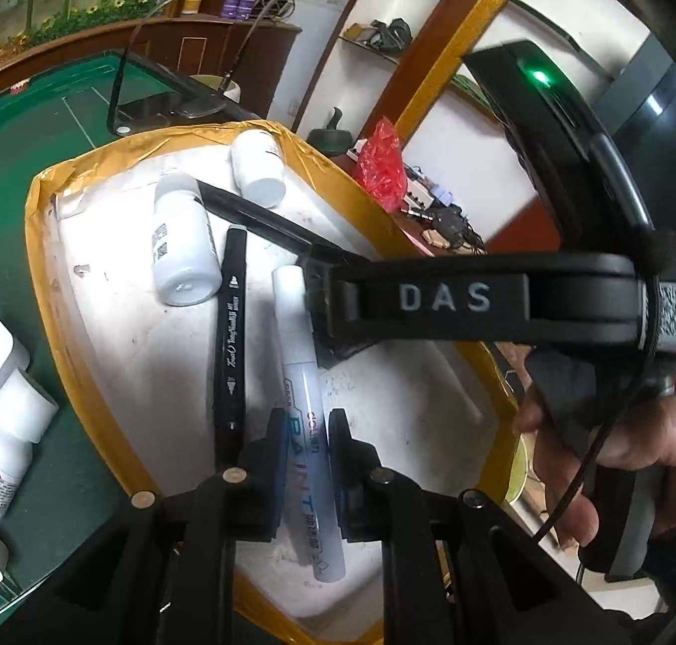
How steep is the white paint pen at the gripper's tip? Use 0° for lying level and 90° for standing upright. 3°
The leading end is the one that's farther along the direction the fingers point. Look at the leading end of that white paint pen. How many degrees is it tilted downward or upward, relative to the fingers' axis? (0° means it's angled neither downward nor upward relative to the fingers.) 57° upward
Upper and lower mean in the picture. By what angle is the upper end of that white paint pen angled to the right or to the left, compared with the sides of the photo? 8° to the left
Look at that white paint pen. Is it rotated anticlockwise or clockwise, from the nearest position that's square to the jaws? anticlockwise
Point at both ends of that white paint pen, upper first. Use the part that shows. <288, 266> and <330, 582>
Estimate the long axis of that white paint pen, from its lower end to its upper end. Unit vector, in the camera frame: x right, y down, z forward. [-0.16, -0.93, 0.33]
